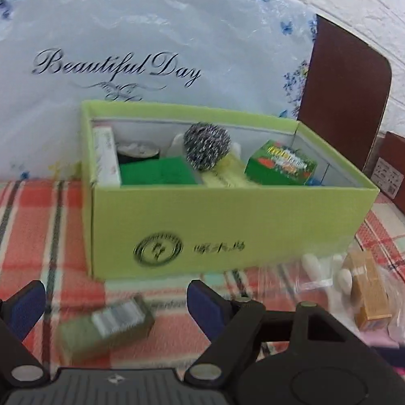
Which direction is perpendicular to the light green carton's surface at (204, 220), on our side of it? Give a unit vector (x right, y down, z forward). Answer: [0.33, 0.61, -0.72]
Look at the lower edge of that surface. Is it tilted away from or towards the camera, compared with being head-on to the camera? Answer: away
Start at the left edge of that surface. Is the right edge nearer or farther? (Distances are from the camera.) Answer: farther
